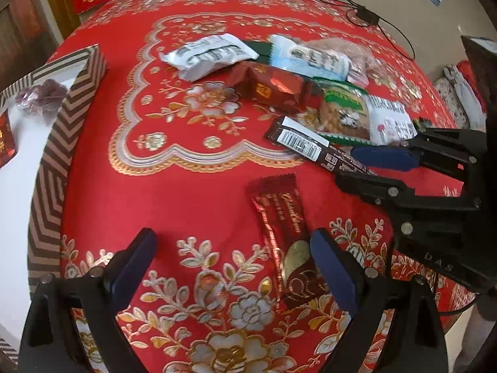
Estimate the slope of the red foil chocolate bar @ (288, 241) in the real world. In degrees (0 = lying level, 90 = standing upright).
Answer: 4 degrees
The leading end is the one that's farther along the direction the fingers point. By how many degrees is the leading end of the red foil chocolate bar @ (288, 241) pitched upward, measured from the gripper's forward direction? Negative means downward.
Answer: 48
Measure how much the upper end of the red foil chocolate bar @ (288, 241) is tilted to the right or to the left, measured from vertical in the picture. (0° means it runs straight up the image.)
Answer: to the left by 12 degrees
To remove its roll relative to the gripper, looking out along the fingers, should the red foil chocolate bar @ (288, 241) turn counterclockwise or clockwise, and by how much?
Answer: turn it clockwise by 12 degrees
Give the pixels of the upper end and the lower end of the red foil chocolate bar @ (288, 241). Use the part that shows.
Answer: (272, 175) and (301, 307)
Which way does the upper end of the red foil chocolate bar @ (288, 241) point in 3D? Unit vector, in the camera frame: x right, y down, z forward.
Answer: [-0.19, -0.91, 0.37]
